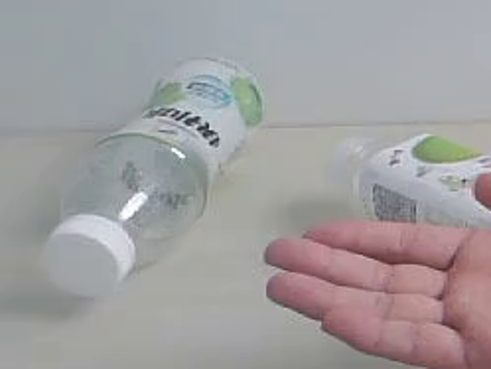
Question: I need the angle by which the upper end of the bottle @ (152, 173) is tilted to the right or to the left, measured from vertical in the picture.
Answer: to the right by 37°

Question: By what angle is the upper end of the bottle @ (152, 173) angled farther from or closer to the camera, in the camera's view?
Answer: farther from the camera by 47°

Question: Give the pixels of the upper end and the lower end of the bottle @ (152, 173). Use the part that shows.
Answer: (234, 63) and (65, 290)

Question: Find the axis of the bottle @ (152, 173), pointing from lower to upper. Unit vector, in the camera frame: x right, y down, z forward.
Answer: x=0.33, y=-0.59, z=0.74

